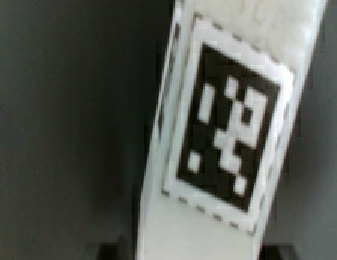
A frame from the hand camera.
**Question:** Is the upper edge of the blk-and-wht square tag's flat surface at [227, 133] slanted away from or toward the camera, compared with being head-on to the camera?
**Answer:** toward the camera

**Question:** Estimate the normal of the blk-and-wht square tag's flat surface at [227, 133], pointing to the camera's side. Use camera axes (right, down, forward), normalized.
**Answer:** x=0.02, y=0.24, z=-0.97

